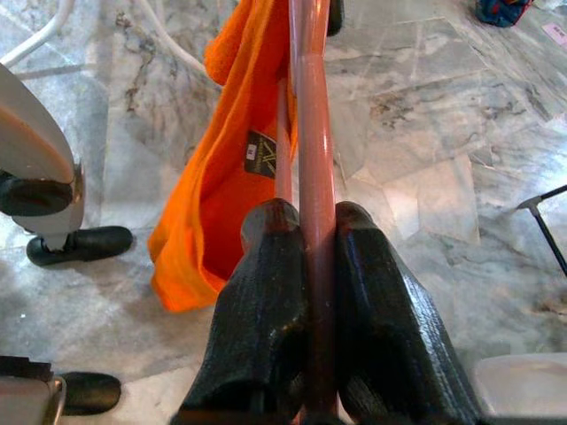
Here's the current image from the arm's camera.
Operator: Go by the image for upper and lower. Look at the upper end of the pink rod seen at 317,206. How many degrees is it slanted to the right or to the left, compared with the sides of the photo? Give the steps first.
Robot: Ends: upper 309,0; lower 325,411
Result: Left by 2°
